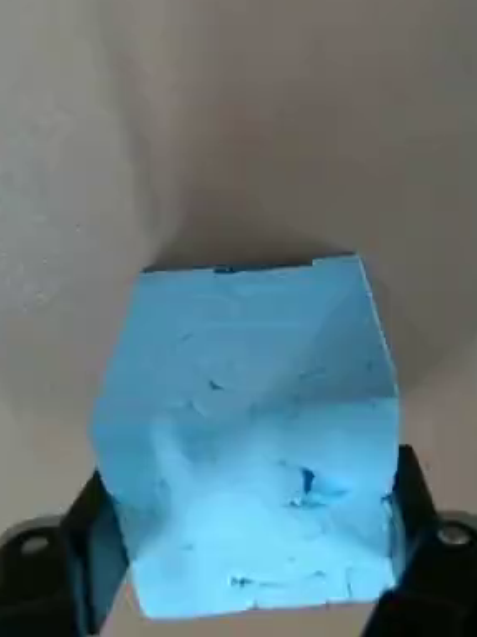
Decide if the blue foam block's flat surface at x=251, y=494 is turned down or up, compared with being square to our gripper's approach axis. down
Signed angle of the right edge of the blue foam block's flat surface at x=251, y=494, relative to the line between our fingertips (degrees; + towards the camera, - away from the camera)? -3
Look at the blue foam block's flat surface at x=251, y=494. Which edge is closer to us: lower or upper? the upper edge
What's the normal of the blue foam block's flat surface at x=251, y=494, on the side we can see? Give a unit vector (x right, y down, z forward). (-0.04, 0.49, -0.87)
